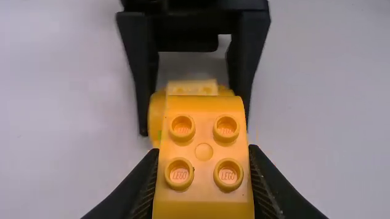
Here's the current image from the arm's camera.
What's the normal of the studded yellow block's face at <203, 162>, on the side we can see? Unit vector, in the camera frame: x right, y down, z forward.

[-0.04, -0.50, -0.87]

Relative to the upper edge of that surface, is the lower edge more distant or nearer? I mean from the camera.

nearer

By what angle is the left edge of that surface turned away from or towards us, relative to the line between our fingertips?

0 degrees

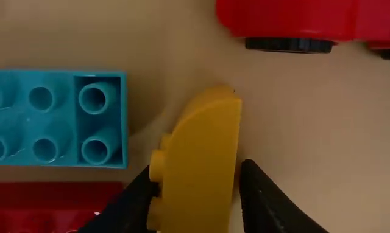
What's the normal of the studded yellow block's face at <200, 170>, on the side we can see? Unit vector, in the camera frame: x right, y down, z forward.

[0.00, 0.22, -0.97]

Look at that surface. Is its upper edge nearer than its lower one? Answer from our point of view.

yep

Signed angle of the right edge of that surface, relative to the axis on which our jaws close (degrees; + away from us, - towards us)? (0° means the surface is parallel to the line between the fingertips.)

1

